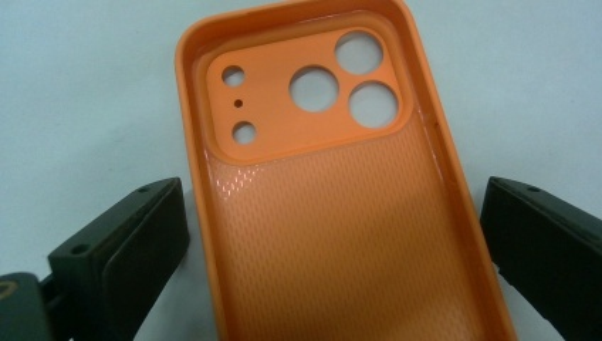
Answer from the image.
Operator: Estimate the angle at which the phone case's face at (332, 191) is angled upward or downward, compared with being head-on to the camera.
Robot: upward by 6 degrees
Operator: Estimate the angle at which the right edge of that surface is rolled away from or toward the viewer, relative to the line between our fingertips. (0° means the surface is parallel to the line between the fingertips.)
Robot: 0 degrees
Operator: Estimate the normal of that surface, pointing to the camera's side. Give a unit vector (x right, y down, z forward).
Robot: [0.00, -0.16, -0.99]
